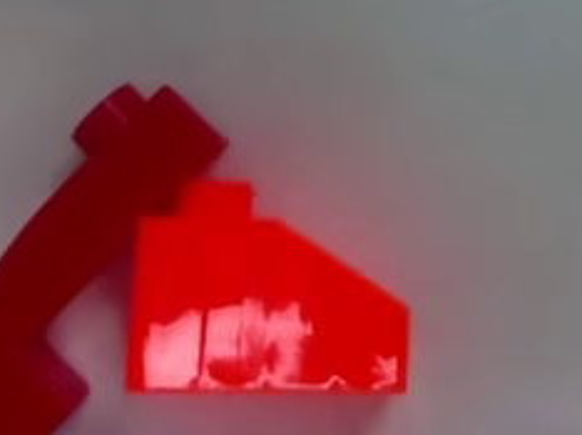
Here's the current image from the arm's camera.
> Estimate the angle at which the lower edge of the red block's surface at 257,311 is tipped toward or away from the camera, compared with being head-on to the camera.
Away from the camera by 4°.
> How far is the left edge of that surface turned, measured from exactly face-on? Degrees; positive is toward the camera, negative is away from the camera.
-1
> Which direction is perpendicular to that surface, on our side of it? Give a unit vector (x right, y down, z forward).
x=0.01, y=0.01, z=-1.00
